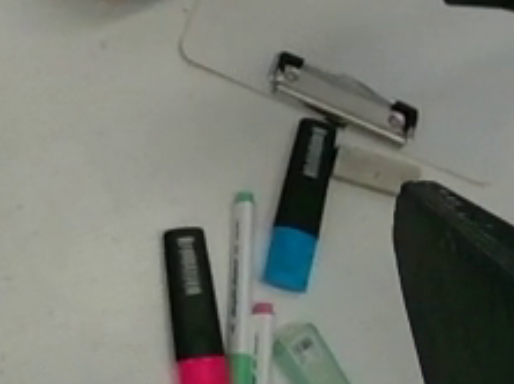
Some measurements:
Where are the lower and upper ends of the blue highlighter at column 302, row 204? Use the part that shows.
column 283, row 289 and column 321, row 120
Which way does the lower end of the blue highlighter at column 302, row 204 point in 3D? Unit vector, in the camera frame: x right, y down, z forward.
[-0.23, 0.91, -0.36]
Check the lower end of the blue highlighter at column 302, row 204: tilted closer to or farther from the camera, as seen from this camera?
Closer to the camera
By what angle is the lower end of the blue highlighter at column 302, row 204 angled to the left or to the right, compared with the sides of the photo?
13 deg to the left
